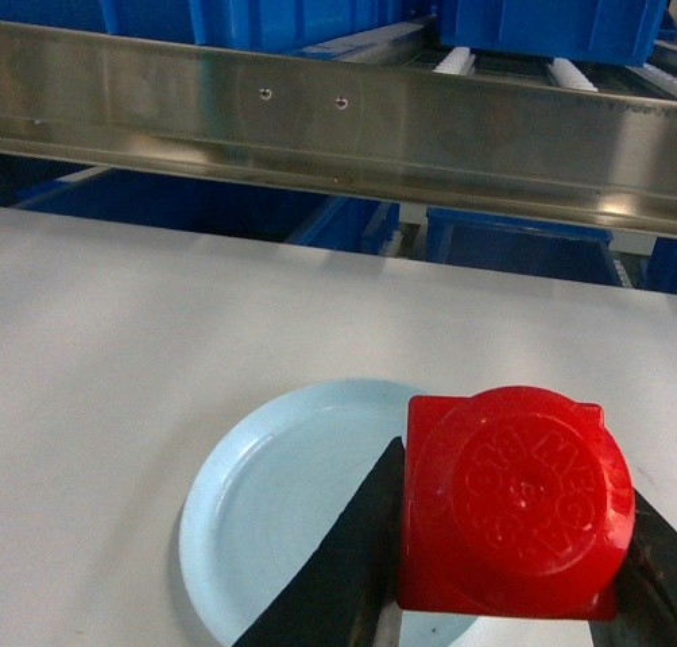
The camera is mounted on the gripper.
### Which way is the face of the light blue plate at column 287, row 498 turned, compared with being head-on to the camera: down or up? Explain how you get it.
Normal (right, down, forward): [-0.04, -0.73, -0.68]
Result: Up.

